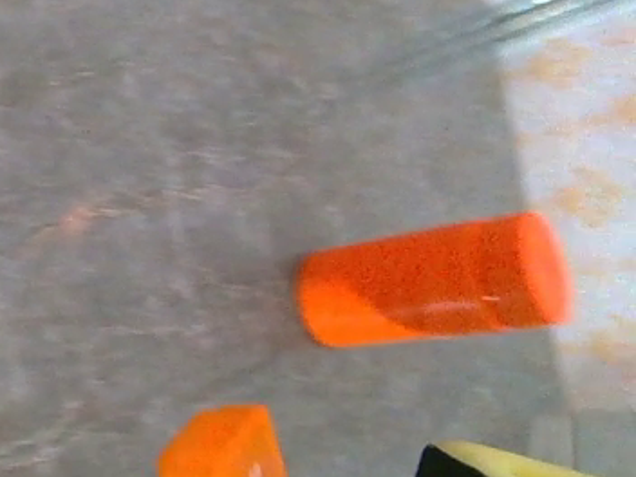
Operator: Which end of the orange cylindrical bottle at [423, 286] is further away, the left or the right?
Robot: the left end
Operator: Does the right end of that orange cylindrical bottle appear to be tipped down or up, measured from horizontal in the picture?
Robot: up
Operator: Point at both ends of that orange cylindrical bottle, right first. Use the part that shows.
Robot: [566, 265] and [299, 305]
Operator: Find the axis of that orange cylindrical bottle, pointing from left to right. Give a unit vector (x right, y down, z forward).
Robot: [0.85, -0.21, -0.49]
